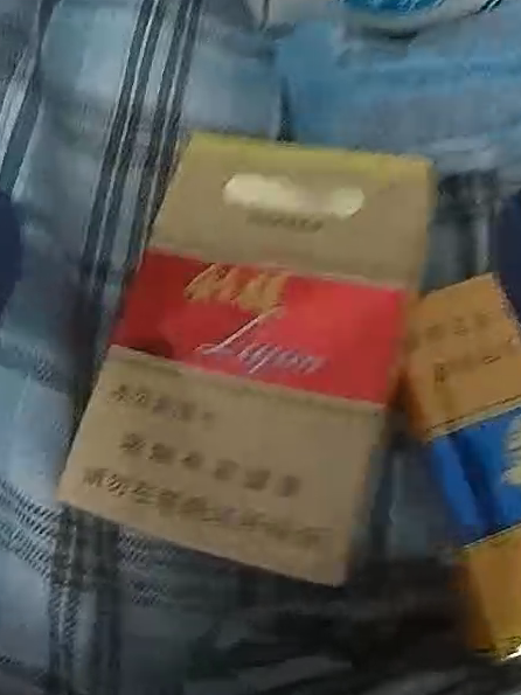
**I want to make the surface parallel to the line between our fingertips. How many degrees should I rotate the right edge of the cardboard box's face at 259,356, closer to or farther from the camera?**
Turn it farther from the camera by 12°.

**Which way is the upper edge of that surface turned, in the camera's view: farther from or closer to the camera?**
Farther.

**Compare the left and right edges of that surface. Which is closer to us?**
Right.

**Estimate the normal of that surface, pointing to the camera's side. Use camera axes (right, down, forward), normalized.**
[-0.19, -0.29, -0.94]

